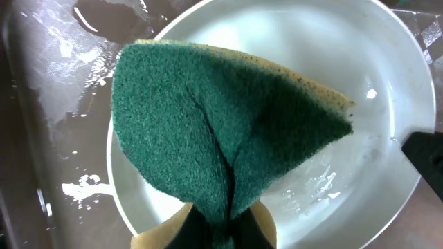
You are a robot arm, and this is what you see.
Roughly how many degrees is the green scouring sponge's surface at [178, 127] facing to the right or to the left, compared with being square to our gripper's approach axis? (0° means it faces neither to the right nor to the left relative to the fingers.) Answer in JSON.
{"direction": "left", "degrees": 9}

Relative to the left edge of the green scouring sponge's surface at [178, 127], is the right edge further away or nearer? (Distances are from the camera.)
Nearer.

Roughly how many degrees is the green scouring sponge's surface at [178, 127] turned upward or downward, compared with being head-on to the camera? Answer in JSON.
{"direction": "down", "degrees": 7}

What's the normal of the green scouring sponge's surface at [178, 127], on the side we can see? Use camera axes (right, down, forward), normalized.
x=-0.14, y=0.10, z=-0.98

